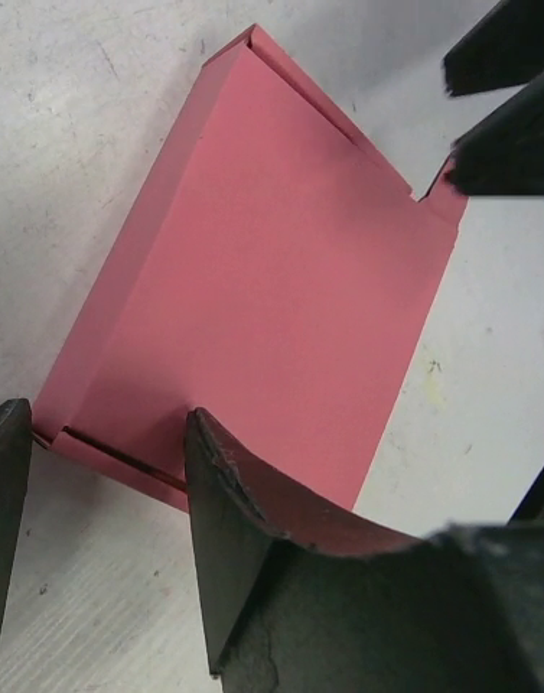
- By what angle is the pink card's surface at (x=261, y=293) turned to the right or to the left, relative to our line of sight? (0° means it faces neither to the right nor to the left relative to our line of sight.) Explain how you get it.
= Normal (right, down, forward): (0.64, 0.04, -0.76)
Result: 39 deg to the right
